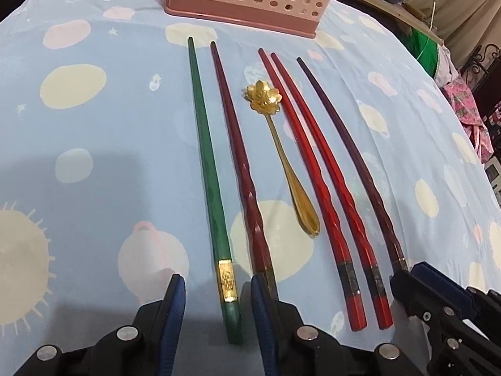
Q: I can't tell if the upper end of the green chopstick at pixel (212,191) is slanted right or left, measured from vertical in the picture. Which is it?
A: Left.
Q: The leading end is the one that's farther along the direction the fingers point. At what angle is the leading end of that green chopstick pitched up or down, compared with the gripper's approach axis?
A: 49 degrees up.
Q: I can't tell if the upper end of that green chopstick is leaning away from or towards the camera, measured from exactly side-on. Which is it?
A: Away.
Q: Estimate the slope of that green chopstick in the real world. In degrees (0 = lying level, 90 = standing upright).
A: 1 degree.
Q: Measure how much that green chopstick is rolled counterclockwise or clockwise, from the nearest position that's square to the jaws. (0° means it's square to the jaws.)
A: 10 degrees counterclockwise.
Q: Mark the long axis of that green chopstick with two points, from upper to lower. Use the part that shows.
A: (189,36) and (236,345)
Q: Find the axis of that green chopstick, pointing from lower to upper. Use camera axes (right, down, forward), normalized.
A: [-0.19, -0.86, 0.48]
